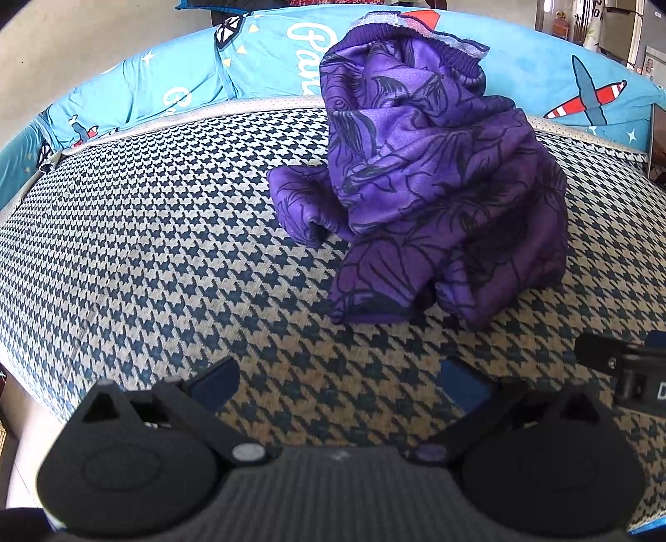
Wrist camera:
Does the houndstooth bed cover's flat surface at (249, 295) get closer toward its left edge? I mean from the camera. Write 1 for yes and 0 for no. 0
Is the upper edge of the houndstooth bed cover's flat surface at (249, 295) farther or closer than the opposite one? farther
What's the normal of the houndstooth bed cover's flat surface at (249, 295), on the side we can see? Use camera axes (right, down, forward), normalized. [-0.11, -0.60, -0.79]
